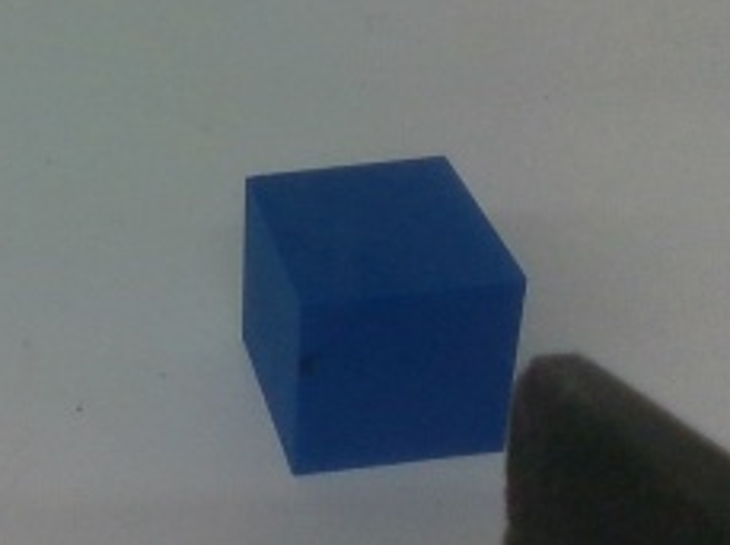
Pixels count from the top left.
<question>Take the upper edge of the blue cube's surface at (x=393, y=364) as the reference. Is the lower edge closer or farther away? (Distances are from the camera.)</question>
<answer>Farther away.</answer>
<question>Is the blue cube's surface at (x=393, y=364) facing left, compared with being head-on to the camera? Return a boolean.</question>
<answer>False</answer>
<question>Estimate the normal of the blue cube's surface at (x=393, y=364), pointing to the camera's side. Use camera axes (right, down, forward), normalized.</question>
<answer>[0.25, 0.64, -0.73]</answer>
